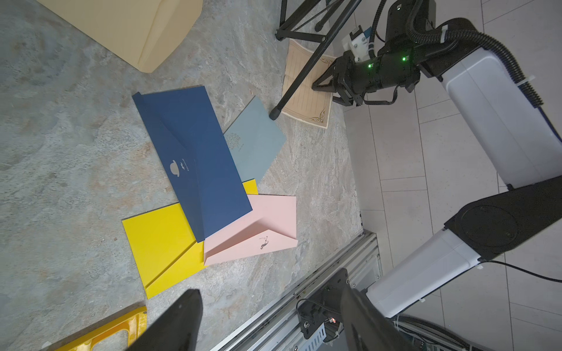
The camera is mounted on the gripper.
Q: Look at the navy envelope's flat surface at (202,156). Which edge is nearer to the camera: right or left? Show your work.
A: Normal (right, down, forward): (0.64, -0.12, -0.76)
Result: the left edge
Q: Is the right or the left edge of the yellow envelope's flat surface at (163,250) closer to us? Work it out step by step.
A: Normal (right, down, forward): (0.67, -0.10, -0.74)
Result: the left edge
